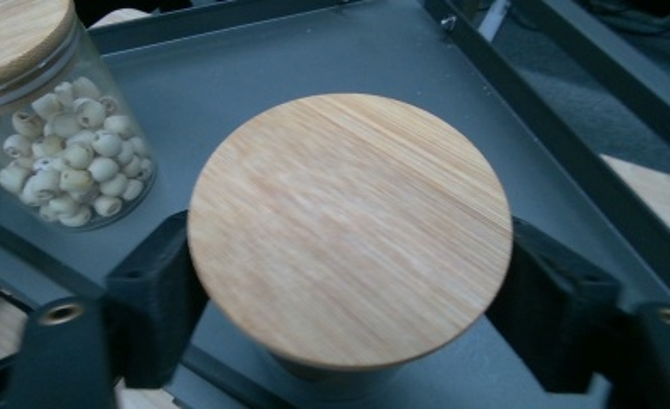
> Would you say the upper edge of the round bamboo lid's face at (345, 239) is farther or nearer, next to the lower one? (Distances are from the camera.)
farther
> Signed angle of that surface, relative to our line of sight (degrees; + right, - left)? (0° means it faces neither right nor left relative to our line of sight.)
5
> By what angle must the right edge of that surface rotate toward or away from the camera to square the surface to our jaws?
turn it 1 degree away from the camera
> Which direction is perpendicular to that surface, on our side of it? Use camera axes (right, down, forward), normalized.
(0.06, -0.54, -0.84)
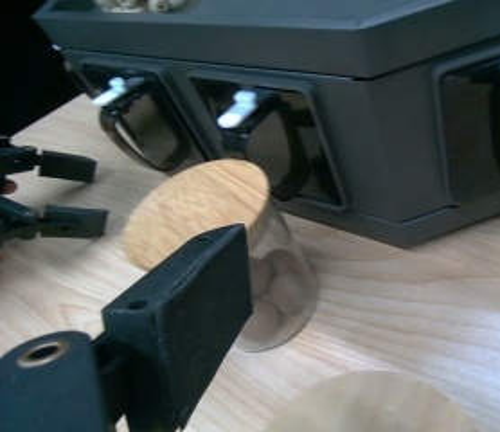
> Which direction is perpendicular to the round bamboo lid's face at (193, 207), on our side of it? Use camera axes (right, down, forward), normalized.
(-0.41, -0.66, -0.63)
